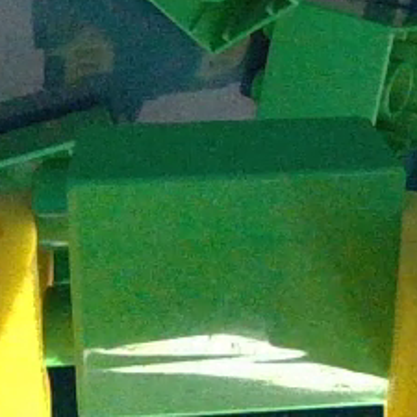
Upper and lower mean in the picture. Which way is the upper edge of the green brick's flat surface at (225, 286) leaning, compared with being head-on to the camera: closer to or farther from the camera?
Closer.
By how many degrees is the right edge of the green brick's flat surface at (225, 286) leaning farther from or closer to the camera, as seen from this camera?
4° farther.
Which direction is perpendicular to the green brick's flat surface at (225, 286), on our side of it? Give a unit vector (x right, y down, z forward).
x=0.04, y=0.42, z=-0.91
